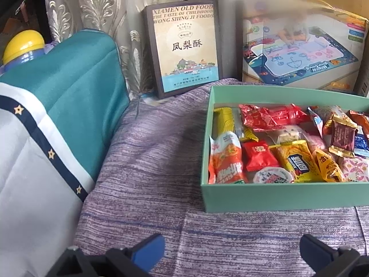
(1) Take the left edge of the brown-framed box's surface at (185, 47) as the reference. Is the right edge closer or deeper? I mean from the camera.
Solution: deeper
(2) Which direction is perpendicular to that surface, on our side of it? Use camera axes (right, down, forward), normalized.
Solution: x=0.31, y=0.39, z=-0.87
